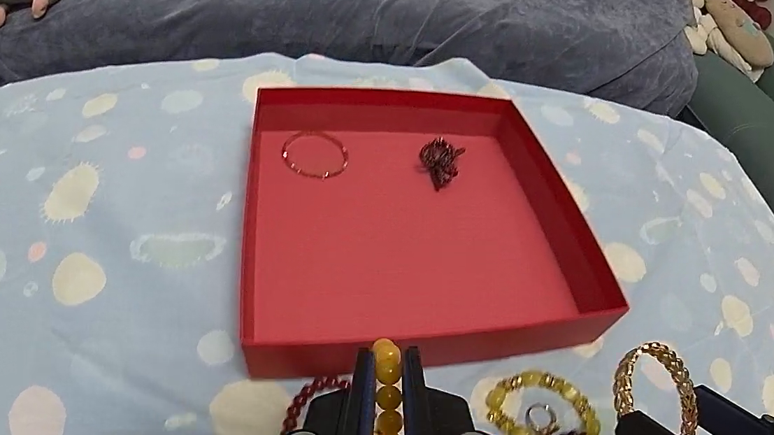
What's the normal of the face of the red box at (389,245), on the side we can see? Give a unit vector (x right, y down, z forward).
(0.15, -0.67, -0.73)

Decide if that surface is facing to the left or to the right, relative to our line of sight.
to the right

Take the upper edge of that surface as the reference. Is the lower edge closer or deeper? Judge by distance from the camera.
closer

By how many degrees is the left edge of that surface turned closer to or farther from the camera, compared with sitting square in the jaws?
closer to the camera by 8°

